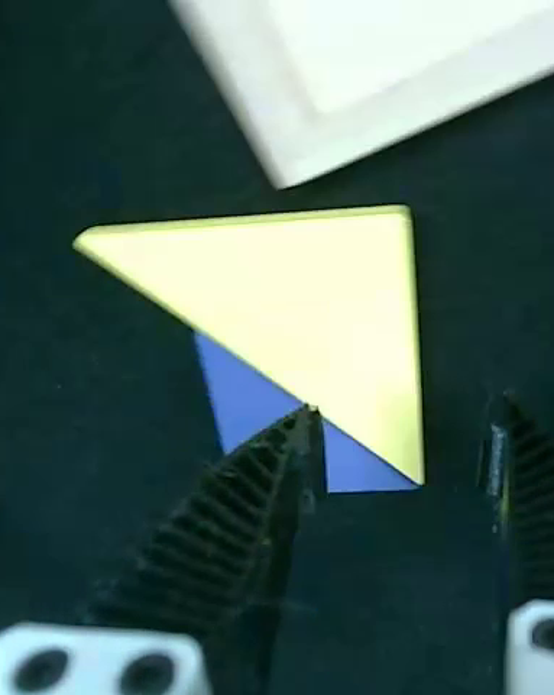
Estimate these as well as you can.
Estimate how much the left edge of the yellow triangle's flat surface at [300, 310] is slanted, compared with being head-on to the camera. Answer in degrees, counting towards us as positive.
-7
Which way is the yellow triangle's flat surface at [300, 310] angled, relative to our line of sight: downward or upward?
Down.
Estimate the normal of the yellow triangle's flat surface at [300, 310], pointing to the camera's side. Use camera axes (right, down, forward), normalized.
(-0.14, 0.47, -0.87)
